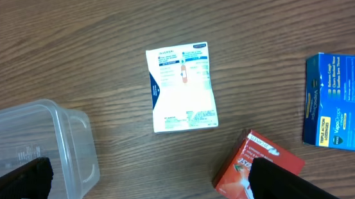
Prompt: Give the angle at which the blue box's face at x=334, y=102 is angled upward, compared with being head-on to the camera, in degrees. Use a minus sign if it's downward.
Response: 5

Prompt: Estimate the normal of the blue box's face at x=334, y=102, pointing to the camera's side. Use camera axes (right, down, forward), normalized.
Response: x=-0.04, y=-0.08, z=-1.00

